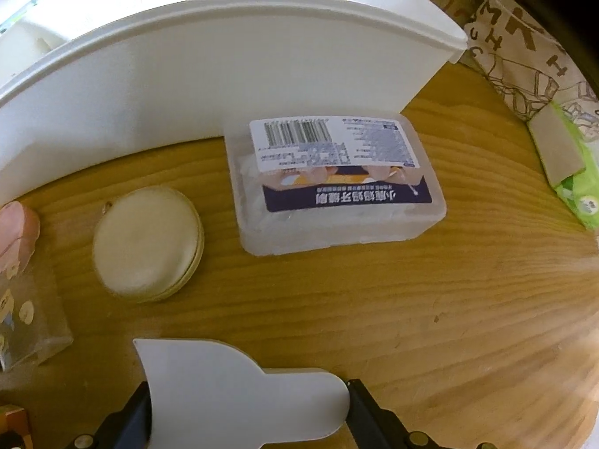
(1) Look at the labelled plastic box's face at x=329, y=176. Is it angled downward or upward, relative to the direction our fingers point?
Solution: up
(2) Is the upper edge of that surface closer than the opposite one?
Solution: no
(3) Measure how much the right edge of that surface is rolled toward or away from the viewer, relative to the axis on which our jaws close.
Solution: toward by 2 deg
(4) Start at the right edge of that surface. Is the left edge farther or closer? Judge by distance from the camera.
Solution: closer
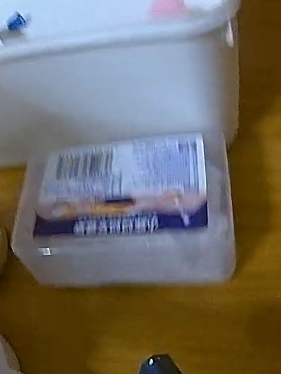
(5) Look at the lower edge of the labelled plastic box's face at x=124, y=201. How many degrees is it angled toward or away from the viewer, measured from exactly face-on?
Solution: toward by 33 deg
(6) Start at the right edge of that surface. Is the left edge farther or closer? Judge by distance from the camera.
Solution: farther
